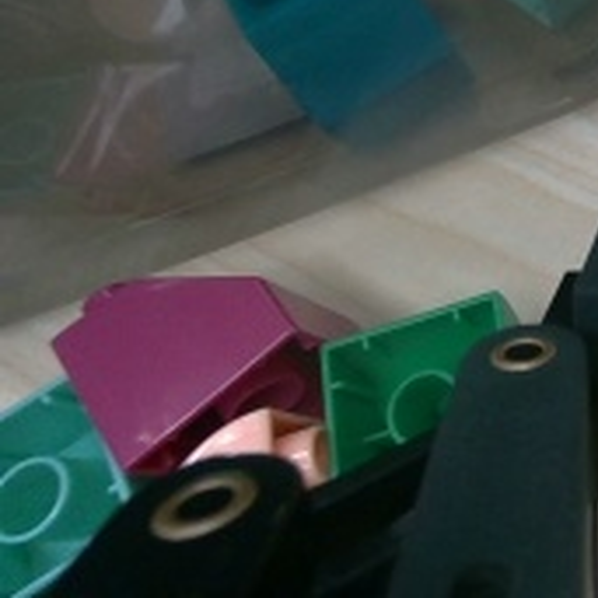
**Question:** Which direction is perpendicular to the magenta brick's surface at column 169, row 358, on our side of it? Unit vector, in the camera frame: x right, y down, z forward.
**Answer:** x=-0.52, y=-0.28, z=-0.81

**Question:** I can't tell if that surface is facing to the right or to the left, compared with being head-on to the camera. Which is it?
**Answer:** Left

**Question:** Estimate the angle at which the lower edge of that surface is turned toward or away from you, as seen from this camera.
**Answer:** 17° toward

